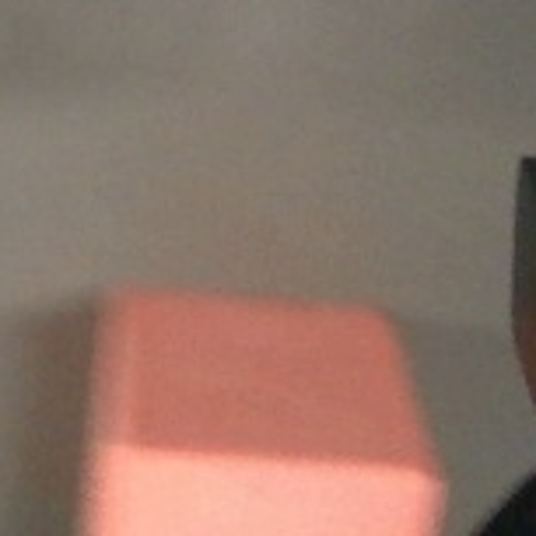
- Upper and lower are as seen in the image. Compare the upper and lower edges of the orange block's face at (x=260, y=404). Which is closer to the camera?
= The lower edge
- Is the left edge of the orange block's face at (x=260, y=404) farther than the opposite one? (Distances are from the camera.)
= Nope
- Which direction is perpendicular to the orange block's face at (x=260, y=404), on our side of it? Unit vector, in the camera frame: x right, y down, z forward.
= (0.12, -0.88, -0.45)
